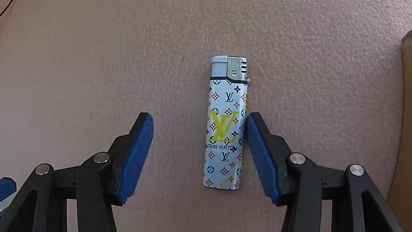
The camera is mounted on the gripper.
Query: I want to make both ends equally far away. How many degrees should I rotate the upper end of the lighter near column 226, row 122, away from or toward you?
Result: turn it away from me by 7 deg
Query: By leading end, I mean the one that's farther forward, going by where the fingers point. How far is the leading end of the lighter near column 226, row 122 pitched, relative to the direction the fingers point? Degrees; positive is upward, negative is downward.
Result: 66
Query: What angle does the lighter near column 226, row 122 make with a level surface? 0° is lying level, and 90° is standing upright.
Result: 4 deg
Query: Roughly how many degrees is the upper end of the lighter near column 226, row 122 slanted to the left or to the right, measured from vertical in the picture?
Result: right by 4 deg
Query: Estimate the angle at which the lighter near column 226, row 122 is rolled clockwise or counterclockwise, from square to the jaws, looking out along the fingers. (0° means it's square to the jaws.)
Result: CW by 4 deg
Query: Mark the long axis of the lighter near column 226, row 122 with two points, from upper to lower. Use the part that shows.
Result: column 230, row 55 and column 220, row 188
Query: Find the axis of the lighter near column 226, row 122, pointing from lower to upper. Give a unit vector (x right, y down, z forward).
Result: [0.07, -0.99, -0.09]
